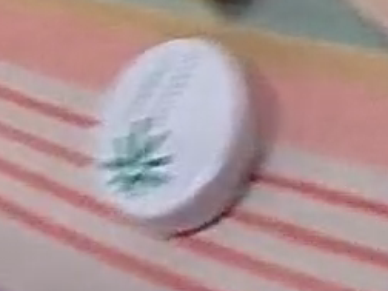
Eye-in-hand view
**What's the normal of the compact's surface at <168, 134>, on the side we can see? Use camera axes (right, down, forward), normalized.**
(-0.56, -0.37, -0.74)

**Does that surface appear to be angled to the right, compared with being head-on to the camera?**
no

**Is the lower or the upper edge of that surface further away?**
upper

